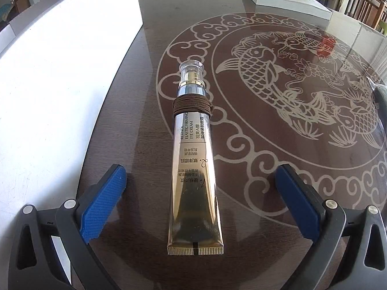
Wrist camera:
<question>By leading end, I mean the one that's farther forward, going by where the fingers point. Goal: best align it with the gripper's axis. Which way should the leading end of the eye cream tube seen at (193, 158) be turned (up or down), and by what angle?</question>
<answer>turn it 39° down</answer>
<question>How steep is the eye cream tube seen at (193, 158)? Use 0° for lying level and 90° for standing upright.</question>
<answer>1°</answer>
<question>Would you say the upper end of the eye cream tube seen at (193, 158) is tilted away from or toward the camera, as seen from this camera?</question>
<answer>away</answer>
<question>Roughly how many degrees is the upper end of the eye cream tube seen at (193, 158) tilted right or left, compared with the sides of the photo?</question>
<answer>2° left</answer>
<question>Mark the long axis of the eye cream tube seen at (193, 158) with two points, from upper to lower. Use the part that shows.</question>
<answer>(190, 59) and (198, 256)</answer>
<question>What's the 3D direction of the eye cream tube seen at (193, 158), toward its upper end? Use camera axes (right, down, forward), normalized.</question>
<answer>(-0.03, -0.90, 0.44)</answer>
